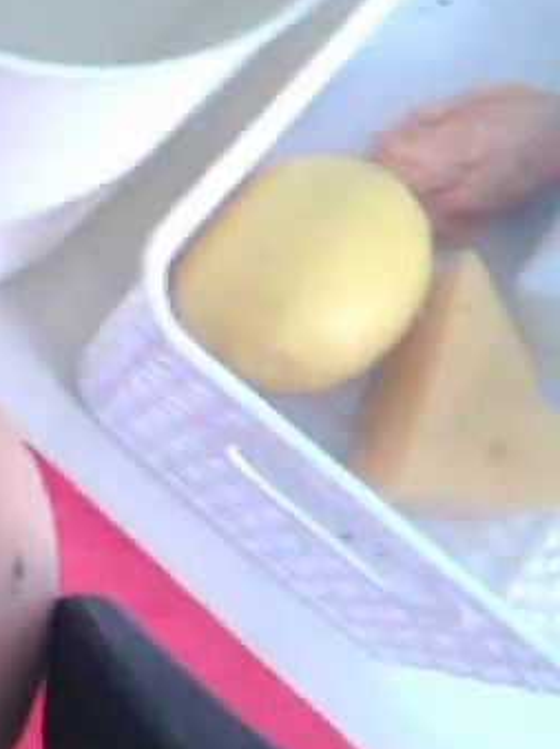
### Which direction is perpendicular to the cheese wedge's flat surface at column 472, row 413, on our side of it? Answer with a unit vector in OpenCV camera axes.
[0.51, -0.24, -0.83]

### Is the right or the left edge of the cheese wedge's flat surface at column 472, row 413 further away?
the right edge

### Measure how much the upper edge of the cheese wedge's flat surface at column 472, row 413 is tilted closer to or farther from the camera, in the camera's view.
farther from the camera by 15 degrees

